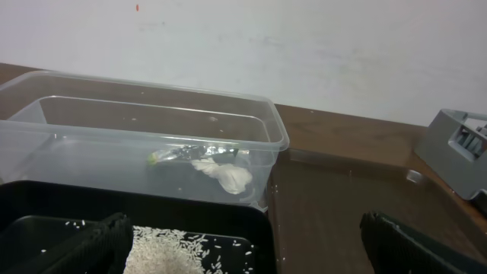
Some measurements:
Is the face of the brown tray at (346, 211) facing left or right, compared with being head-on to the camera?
Right.

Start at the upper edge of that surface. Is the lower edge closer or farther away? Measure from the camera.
Closer.

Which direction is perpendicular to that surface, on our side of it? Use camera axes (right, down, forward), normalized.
x=0.17, y=-0.83, z=-0.53

